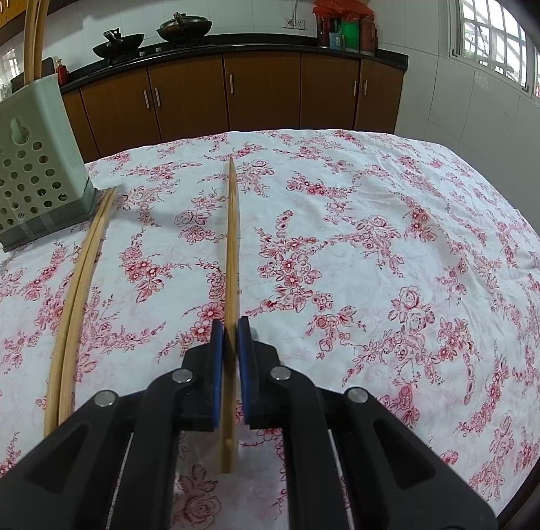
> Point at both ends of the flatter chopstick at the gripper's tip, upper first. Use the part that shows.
(x=233, y=157) and (x=227, y=472)
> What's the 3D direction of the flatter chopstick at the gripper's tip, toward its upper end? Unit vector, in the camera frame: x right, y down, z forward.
(-0.08, -0.76, 0.65)
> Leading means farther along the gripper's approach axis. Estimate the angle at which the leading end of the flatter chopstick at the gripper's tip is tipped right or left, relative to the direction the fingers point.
1 degree right.
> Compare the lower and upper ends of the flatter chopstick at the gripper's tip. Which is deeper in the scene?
The upper end.
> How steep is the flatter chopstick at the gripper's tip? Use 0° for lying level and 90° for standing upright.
0 degrees.
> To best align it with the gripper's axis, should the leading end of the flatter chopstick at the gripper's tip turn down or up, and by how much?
Turn it 35 degrees down.
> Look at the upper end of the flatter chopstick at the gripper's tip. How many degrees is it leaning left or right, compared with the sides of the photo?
1 degree right.
